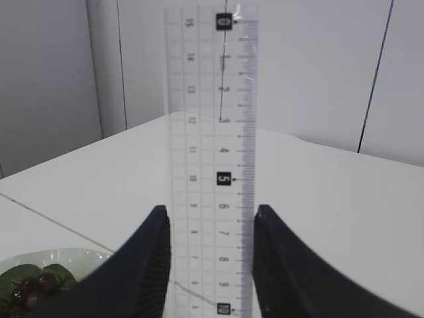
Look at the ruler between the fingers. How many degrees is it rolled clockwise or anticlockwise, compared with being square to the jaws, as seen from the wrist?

0°

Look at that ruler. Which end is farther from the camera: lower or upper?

the lower end

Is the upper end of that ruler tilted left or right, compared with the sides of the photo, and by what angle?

0°

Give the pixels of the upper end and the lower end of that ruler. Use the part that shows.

210,4 and 211,317

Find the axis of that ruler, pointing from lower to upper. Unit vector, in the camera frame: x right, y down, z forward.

(0.00, -0.97, -0.23)

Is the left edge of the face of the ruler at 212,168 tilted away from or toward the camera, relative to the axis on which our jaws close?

away from the camera

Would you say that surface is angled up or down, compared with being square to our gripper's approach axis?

up

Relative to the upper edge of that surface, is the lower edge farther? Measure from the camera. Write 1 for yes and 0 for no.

1

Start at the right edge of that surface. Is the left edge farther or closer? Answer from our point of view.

farther

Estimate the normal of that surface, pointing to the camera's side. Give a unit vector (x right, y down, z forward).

(-0.15, 0.23, -0.96)

